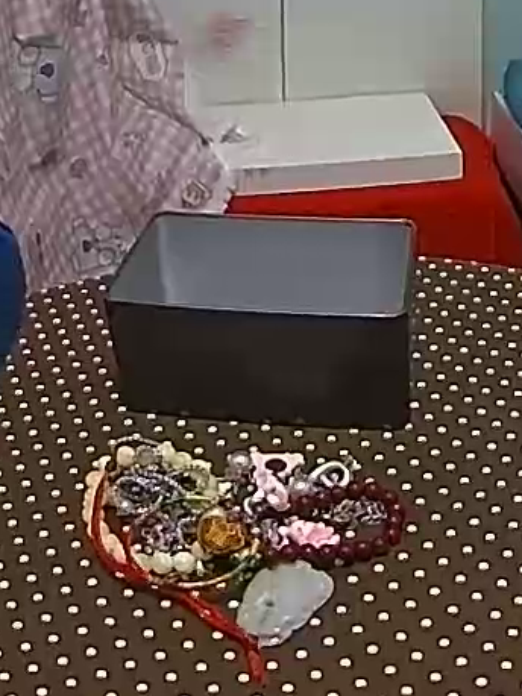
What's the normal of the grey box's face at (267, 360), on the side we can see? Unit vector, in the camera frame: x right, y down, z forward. (-0.19, 0.58, -0.79)
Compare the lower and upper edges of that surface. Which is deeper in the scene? the lower edge
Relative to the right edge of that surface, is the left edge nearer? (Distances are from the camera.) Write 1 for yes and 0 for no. 0
